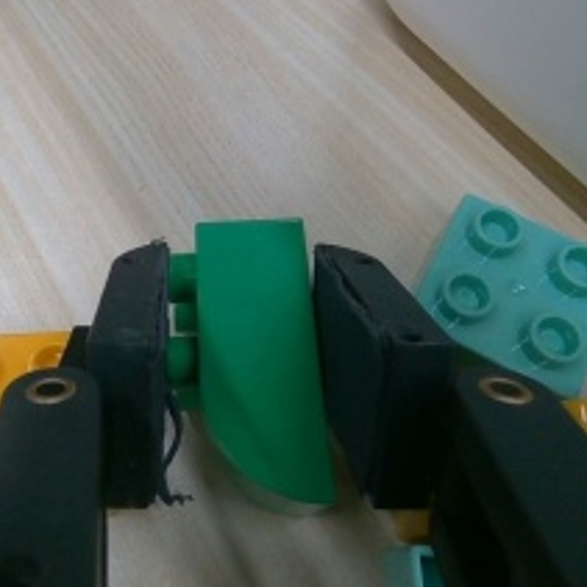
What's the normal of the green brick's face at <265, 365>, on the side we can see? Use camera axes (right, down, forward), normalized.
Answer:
[0.08, -0.39, -0.92]
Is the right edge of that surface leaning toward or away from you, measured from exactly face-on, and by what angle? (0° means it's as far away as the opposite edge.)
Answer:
2 degrees away from me
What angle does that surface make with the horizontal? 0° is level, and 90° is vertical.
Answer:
2 degrees
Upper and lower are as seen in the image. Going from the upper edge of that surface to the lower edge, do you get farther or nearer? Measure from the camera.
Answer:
nearer
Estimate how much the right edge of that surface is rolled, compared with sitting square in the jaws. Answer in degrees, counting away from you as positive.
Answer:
-5
